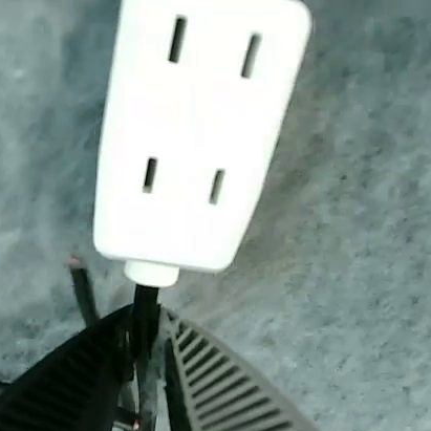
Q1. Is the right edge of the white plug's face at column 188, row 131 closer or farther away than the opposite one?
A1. farther away

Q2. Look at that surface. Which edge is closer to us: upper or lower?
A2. upper

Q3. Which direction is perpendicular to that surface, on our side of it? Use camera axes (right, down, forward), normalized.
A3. [0.22, 0.41, -0.88]

